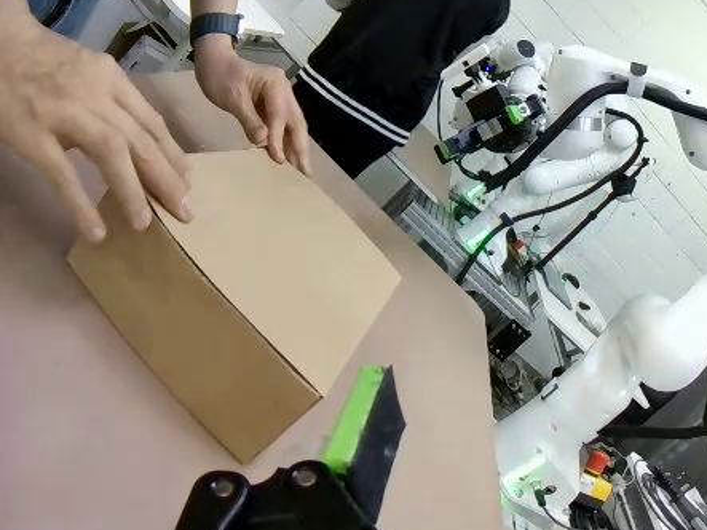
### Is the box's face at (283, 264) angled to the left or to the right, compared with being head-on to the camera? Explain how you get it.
Normal (right, down, forward): x=0.66, y=-0.66, z=-0.35
Result: To the right.

